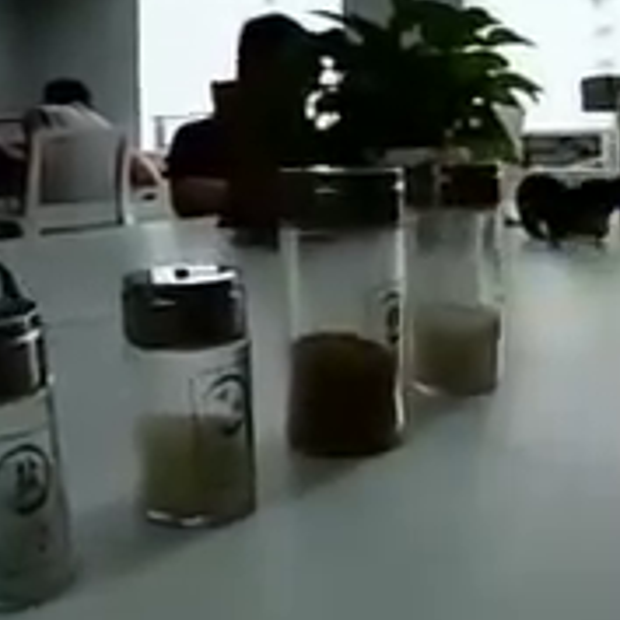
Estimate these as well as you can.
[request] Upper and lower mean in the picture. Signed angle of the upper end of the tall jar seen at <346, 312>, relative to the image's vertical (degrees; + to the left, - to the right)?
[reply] 2
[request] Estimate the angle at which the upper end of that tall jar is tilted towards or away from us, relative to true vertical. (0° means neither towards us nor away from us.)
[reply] 0°.
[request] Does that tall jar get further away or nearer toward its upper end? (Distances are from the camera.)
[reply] Nearer.
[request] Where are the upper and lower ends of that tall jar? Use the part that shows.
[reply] <341, 168> and <350, 456>
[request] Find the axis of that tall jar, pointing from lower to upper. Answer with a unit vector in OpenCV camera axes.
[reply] (-0.04, -0.98, -0.20)
